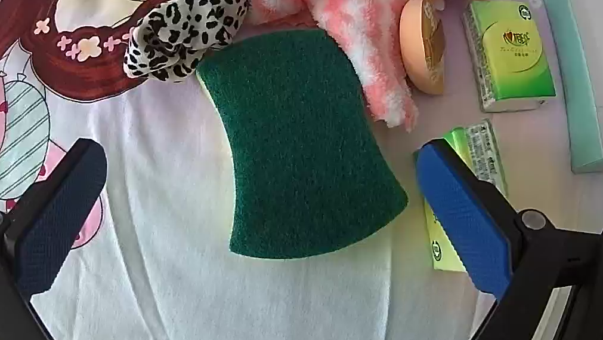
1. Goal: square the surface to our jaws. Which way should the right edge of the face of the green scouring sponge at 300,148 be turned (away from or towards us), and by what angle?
turn it 1° towards us
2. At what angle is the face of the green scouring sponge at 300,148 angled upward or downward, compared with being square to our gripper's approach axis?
43° up
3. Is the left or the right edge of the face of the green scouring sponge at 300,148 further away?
right
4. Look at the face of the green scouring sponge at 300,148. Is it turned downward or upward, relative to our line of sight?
up
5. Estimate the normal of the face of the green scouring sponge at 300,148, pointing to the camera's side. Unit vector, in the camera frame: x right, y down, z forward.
(0.15, -0.12, -0.98)
